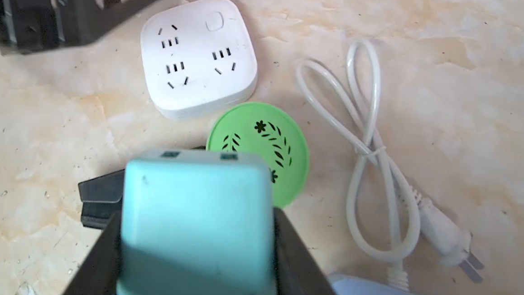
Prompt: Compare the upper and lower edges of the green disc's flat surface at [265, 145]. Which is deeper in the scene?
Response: Upper.

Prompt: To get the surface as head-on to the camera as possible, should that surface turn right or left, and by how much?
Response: Turn it 3° left.

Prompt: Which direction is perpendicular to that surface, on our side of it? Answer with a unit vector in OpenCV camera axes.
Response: [0.04, -0.18, -0.98]

